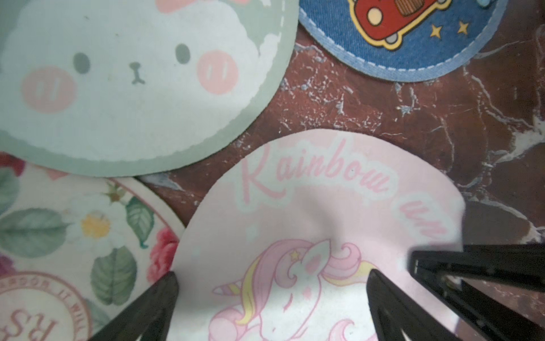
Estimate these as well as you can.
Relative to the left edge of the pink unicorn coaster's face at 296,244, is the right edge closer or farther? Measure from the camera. Farther.
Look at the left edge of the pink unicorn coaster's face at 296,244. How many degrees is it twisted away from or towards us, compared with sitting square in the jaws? Towards us by 10°.
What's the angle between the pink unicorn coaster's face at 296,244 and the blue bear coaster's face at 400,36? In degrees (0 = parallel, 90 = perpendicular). 1°.
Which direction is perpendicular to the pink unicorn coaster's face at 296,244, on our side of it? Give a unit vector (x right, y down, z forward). x=0.18, y=0.03, z=-0.98
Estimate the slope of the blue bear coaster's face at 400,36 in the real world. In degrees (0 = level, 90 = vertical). 1°.
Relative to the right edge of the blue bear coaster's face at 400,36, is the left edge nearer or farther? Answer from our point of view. Nearer.
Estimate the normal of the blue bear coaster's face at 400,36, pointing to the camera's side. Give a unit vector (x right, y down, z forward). x=0.16, y=0.02, z=-0.99
